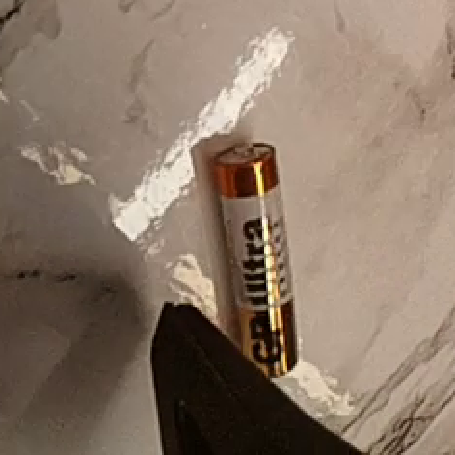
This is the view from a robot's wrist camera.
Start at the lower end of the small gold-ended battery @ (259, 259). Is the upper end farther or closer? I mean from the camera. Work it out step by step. Ends: upper (243, 144); lower (270, 376)
Axis, lower to upper (right, down, forward): (-0.15, -0.92, -0.36)
Result: Closer
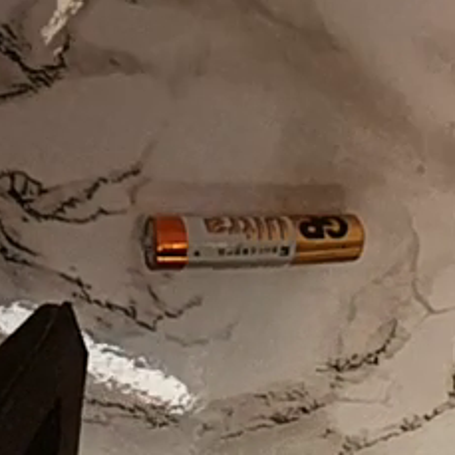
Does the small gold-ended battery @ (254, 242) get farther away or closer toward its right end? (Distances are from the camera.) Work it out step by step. Ends: right (364, 236); left (144, 243)
Axis, left to right (right, down, forward): (0.94, -0.02, 0.33)
Result: Farther away
